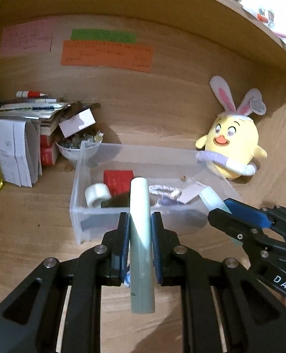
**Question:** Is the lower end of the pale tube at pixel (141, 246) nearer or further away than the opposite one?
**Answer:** Nearer

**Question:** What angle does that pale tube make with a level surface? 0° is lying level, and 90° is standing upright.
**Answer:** 15°

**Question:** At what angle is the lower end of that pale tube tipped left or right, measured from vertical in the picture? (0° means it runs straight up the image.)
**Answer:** Right by 1°

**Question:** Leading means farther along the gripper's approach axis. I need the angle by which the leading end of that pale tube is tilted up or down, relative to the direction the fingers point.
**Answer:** Up by 37°

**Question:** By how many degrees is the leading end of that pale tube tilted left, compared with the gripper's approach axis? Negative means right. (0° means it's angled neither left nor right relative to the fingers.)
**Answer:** 1

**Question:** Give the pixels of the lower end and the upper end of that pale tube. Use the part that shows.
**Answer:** (142, 313) and (139, 177)

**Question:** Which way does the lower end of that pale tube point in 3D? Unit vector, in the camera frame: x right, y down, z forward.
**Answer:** (0.02, 0.79, -0.61)

